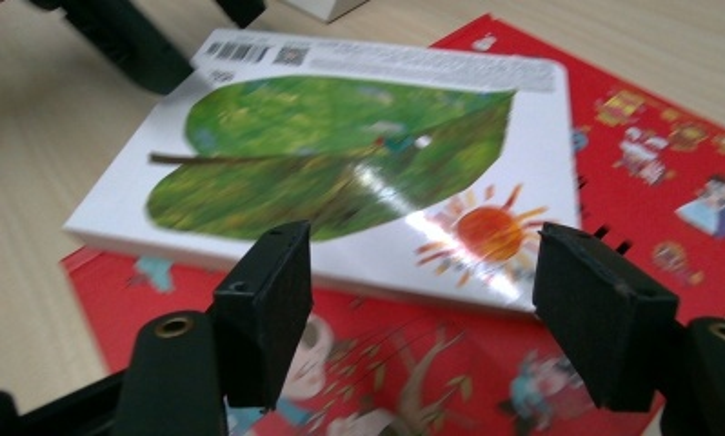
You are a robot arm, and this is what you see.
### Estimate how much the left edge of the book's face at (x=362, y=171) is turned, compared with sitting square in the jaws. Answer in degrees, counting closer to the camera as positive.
-3

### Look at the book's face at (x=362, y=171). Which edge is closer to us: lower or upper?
lower

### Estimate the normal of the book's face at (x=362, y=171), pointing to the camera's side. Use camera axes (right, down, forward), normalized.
[-0.09, -0.53, -0.84]

